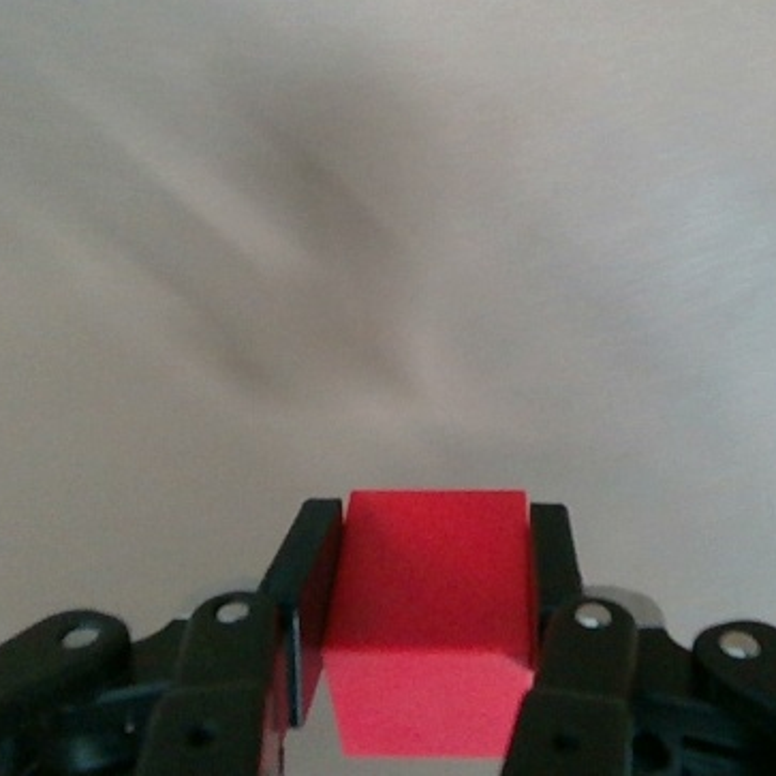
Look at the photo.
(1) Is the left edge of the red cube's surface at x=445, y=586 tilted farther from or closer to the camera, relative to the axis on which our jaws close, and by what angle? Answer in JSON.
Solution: {"direction": "farther", "degrees": 1}
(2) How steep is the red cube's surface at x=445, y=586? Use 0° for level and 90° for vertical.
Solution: 76 deg
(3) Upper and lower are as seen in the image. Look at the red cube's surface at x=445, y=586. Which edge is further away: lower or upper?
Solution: upper
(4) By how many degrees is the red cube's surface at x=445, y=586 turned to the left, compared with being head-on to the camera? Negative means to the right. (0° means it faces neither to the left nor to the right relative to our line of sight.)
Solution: 5
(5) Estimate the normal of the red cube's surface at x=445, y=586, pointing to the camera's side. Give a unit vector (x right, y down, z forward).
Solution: (-0.11, -0.73, -0.67)
